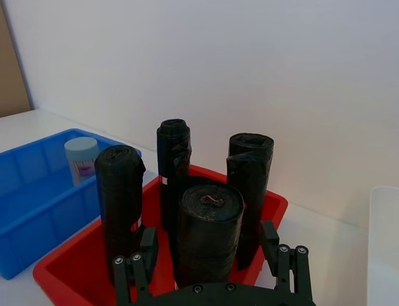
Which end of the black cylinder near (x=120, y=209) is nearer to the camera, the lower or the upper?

upper

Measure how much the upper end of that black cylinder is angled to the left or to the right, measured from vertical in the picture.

2 deg left

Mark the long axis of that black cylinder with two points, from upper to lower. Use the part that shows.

(x=118, y=145) and (x=123, y=279)

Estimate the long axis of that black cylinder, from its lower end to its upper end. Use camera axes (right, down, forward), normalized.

(0.11, -0.89, -0.44)

